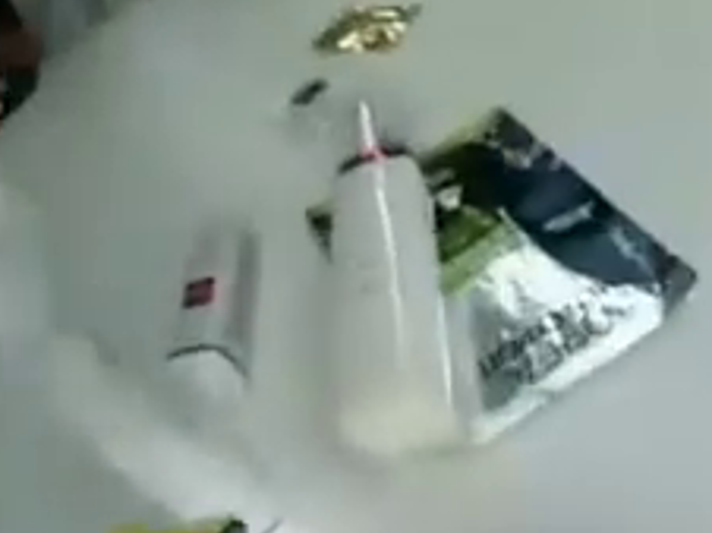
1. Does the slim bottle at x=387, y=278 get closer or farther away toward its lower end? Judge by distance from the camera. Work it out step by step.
Ends: lower x=410, y=454; upper x=373, y=101
Axis, upper to lower (right, down, forward): x=0.05, y=0.79, z=-0.61
Result: closer
